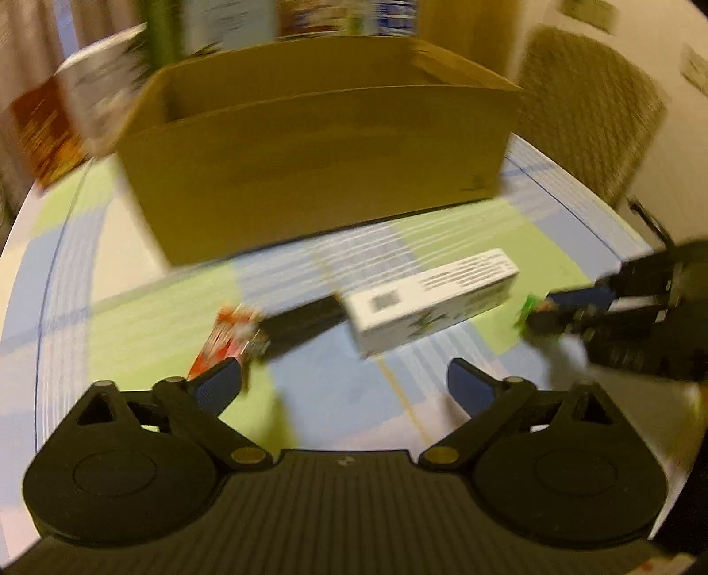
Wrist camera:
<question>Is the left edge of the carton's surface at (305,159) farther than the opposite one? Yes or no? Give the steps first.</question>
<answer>Normal (right, down, forward): x=0.33, y=0.77, z=-0.54
Result: no</answer>
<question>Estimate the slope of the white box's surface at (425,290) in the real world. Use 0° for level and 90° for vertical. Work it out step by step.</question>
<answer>Normal (right, down, forward): x=0.02, y=-0.58, z=-0.81
Up: x=0.03, y=-0.60, z=-0.80
Result: 1°</answer>
